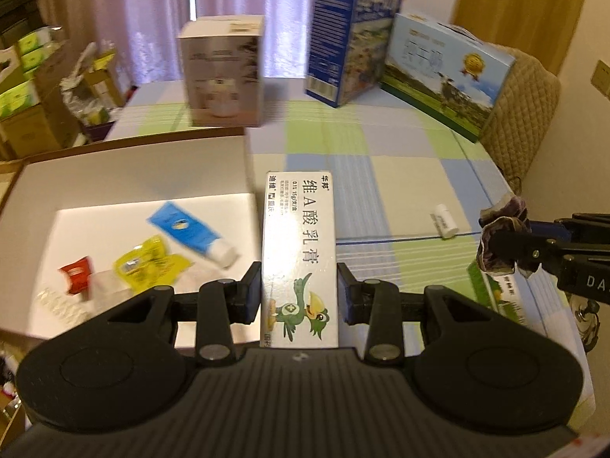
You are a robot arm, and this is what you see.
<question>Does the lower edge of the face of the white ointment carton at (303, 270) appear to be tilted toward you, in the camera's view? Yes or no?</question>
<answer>yes</answer>
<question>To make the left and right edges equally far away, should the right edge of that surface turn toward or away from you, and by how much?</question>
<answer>0 degrees</answer>
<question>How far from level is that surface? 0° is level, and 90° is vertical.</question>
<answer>17 degrees</answer>
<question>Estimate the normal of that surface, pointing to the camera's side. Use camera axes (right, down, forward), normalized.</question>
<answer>(0.01, -0.32, -0.95)</answer>
